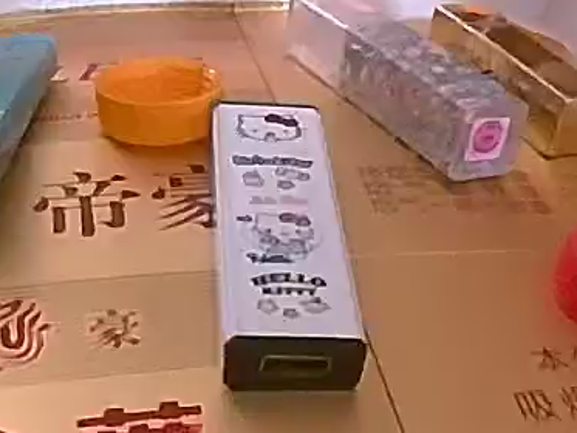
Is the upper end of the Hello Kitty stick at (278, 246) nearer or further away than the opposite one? further away
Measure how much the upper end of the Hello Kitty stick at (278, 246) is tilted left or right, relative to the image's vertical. 6° left
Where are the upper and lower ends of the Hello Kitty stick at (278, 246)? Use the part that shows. (263, 95) and (294, 398)
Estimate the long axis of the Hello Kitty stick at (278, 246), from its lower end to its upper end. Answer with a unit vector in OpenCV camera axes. [-0.08, -0.63, 0.77]
